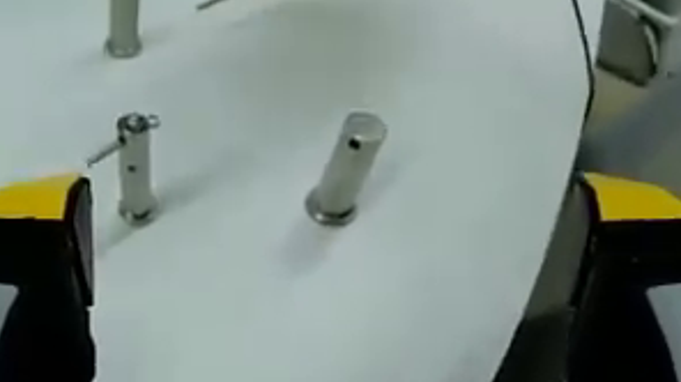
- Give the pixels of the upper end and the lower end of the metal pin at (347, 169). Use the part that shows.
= (372, 114) and (321, 223)
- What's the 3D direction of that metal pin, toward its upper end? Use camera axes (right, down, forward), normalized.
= x=0.28, y=-0.60, z=-0.75
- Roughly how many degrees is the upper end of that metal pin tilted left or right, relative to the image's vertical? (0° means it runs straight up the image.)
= 25 degrees right
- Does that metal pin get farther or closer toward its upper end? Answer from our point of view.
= closer
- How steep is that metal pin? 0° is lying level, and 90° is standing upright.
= 89 degrees
